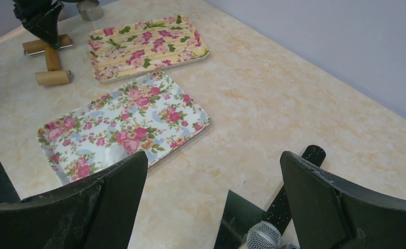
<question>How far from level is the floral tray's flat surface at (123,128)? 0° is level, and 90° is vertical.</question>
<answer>0 deg</answer>
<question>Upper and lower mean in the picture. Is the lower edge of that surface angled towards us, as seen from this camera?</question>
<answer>yes</answer>
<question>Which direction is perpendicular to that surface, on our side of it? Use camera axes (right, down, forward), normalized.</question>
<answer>[0.00, -0.57, -0.82]</answer>
